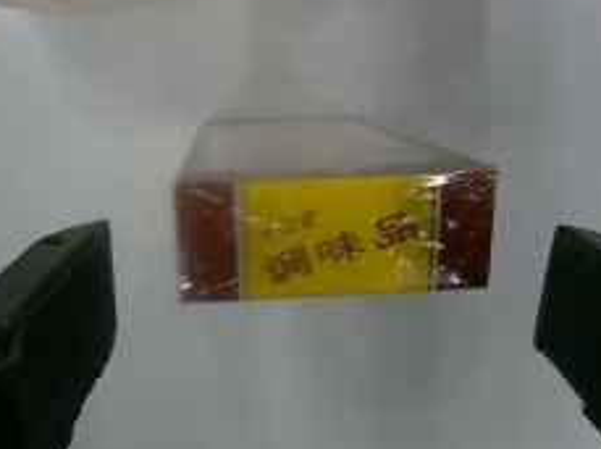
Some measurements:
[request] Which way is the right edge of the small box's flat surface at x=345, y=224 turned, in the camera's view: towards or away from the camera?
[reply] Away from the camera
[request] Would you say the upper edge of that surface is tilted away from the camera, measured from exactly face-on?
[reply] No
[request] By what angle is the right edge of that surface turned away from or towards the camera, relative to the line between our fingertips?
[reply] 3 deg away from the camera
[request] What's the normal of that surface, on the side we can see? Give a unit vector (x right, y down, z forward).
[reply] (0.11, 0.25, -0.96)
